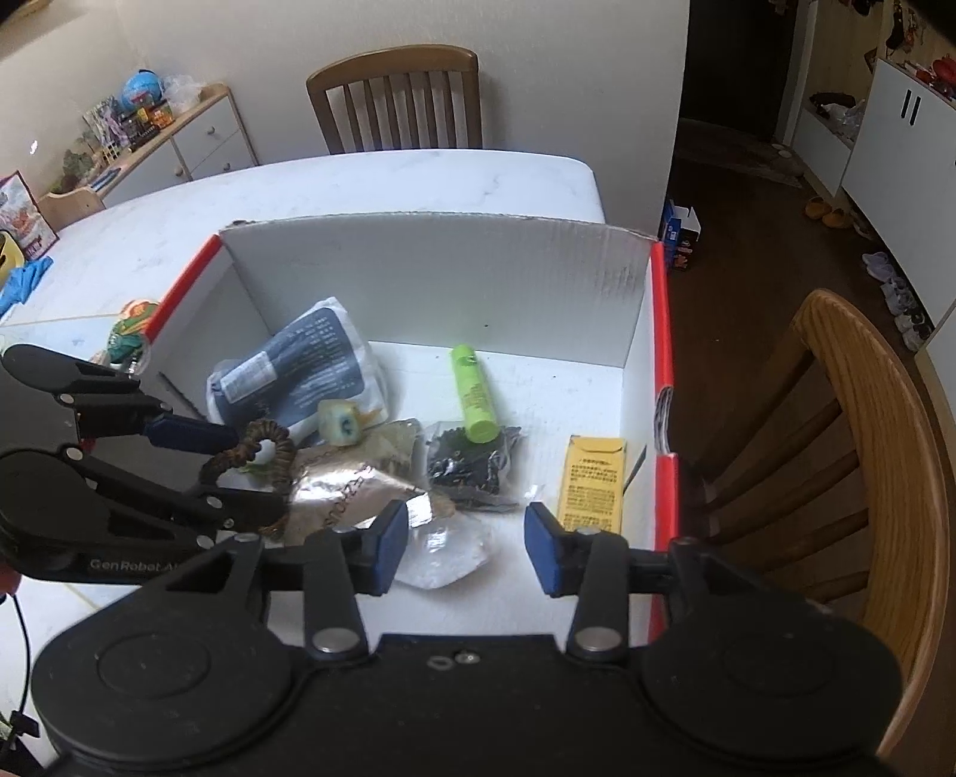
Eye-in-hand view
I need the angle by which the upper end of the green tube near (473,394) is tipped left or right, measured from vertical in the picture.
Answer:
14 deg left
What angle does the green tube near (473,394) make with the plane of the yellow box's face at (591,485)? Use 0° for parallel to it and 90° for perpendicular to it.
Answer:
16 deg
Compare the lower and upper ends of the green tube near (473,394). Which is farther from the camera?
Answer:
upper
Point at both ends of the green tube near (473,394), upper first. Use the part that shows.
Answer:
(461,345) and (485,443)
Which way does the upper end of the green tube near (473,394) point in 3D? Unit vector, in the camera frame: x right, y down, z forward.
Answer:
(-0.16, -0.62, 0.77)
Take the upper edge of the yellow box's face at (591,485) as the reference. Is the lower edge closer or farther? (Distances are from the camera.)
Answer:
closer
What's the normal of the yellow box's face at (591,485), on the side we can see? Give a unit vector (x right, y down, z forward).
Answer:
(-0.07, -0.56, -0.82)
